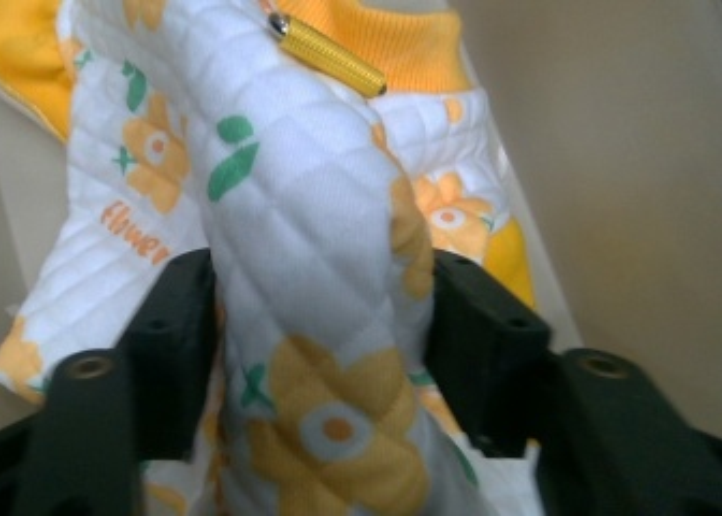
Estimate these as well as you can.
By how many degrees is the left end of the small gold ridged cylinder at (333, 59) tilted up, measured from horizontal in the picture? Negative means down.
30

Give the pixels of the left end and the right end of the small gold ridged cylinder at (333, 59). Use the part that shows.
(279, 28) and (385, 89)

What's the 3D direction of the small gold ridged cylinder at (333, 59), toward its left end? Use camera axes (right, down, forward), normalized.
(-0.85, -0.48, -0.23)

